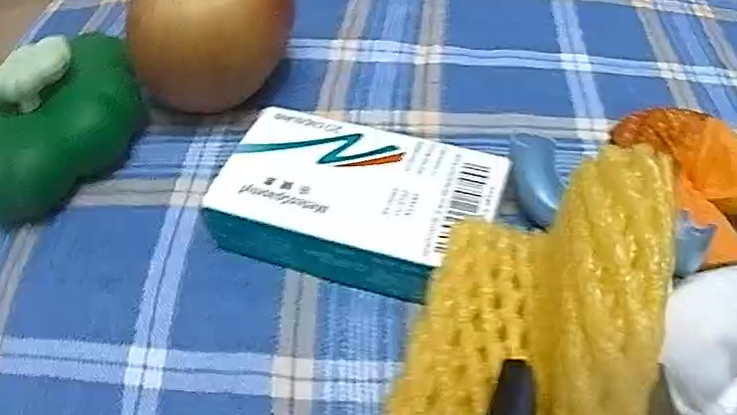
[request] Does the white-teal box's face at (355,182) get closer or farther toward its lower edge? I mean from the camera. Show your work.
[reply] Normal (right, down, forward): [-0.06, -0.66, -0.75]
Result: Closer.
